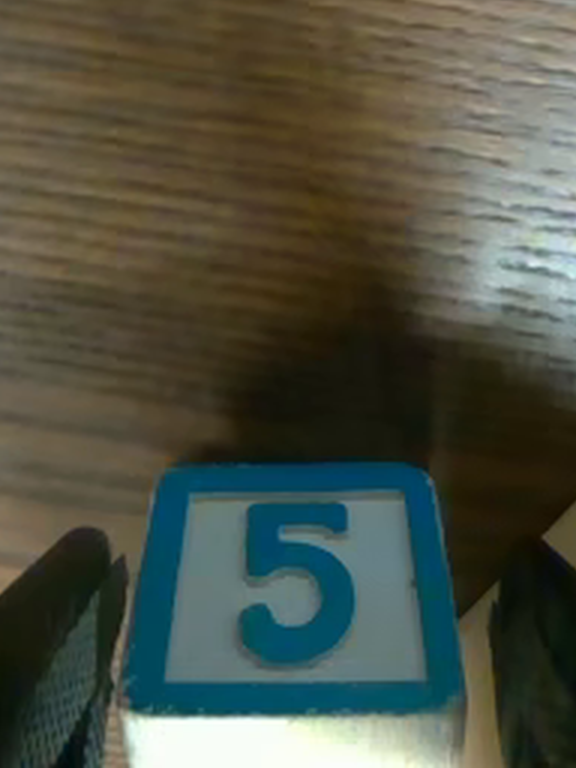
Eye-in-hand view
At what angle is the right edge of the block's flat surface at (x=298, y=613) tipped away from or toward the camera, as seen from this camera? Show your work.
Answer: Normal (right, down, forward): (0.00, -0.77, -0.63)
Result: Away from the camera by 1 degree
